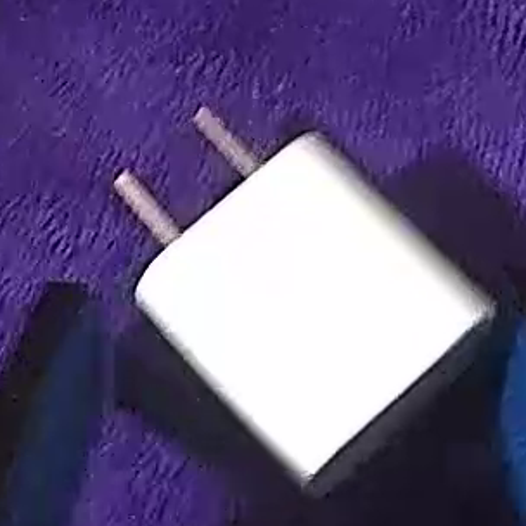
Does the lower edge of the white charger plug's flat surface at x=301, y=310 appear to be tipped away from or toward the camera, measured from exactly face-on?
toward
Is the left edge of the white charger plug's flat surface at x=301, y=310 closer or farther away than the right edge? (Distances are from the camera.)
farther away
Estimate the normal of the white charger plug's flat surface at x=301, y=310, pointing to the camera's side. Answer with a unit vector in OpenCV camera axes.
[-0.22, -0.27, -0.94]
